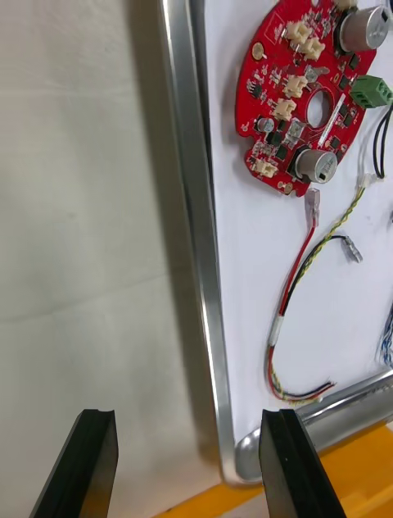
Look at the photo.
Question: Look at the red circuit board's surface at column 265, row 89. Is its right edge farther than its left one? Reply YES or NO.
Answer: YES

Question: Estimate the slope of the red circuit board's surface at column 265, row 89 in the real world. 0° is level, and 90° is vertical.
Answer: 1°

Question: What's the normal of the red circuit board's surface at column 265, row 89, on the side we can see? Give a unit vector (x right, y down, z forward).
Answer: [0.40, 0.36, -0.84]

